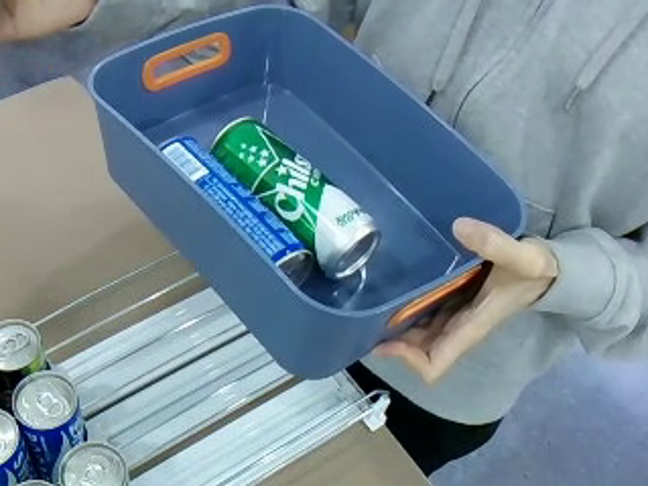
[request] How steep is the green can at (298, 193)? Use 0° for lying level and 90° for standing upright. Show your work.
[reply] Ends: left (226, 127); right (368, 262)
Axis, right to left (right, down, forward): [-0.66, -0.68, 0.32]
Up: [0.20, -0.65, -0.73]
Result: 4 degrees
